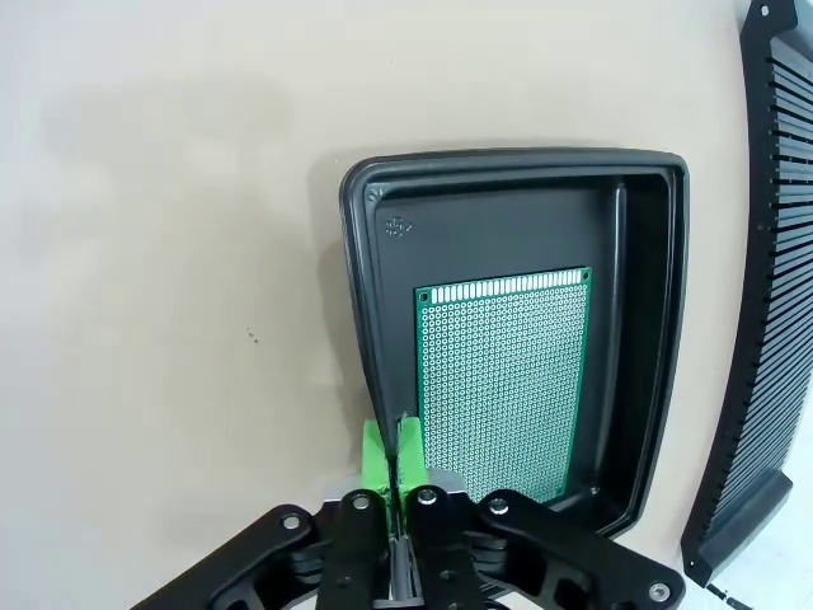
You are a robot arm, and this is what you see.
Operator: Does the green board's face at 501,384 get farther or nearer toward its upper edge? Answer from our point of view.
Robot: Nearer.
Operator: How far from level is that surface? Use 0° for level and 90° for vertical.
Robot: 2 deg.
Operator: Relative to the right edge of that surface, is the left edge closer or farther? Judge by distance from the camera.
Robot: Closer.
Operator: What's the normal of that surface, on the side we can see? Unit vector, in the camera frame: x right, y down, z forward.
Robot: x=0.36, y=0.26, z=-0.90
